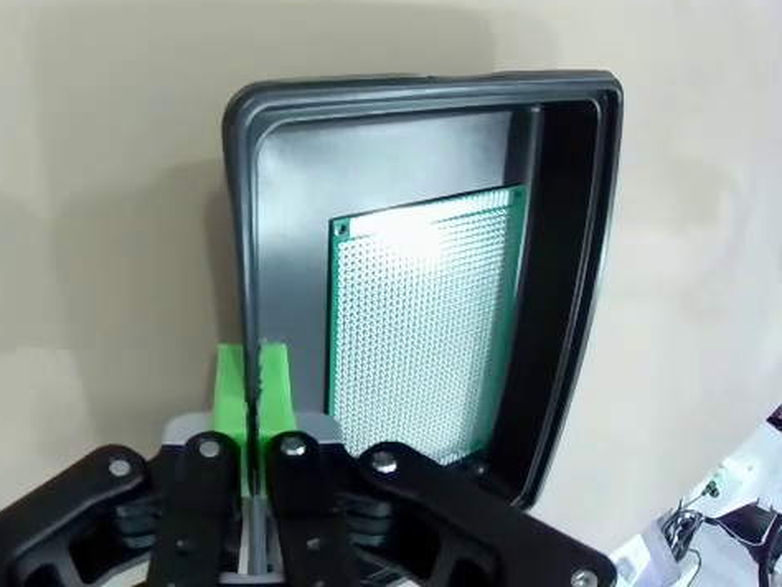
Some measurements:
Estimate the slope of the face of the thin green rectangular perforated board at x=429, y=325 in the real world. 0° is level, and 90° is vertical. 2 degrees
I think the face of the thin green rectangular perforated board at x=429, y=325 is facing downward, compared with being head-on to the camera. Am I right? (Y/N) Y
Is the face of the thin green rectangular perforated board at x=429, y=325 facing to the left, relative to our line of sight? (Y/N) N
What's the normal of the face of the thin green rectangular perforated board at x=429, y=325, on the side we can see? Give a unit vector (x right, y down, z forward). (0.52, 0.40, -0.75)
